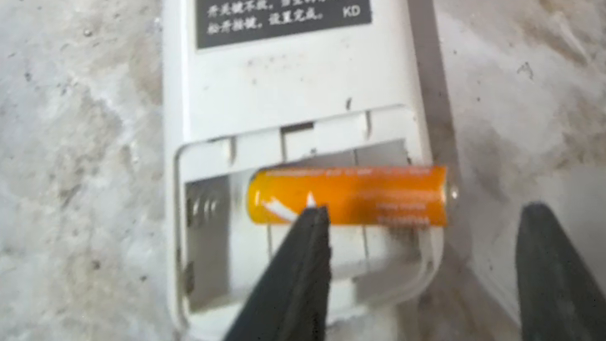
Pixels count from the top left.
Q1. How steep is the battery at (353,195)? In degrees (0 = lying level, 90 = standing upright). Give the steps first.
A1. Ends: right (456,201); left (248,189)
Axis, left to right (right, down, forward): [0.90, 0.07, -0.43]
Up: [-0.10, 0.05, -0.99]
Result: 20°

